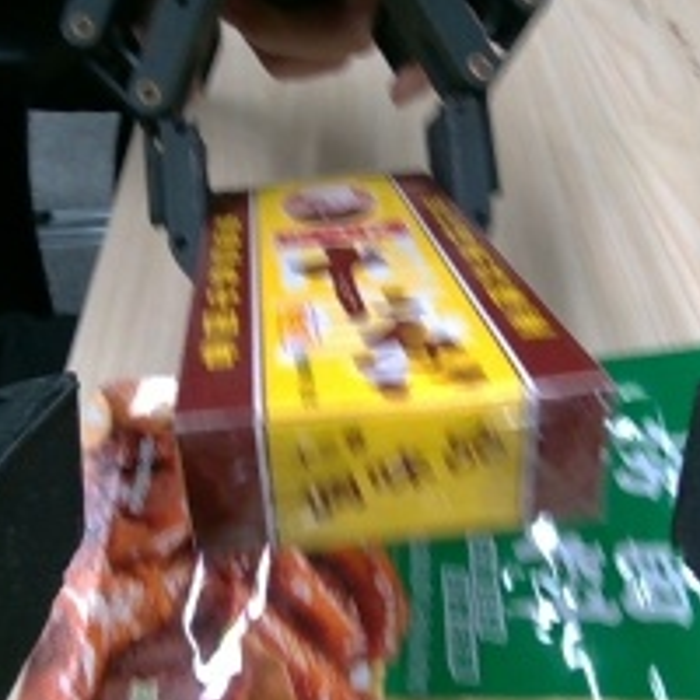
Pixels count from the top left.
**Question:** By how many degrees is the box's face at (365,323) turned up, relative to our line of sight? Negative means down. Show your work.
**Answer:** Normal (right, down, forward): [-0.05, -0.84, -0.54]
Result: 59

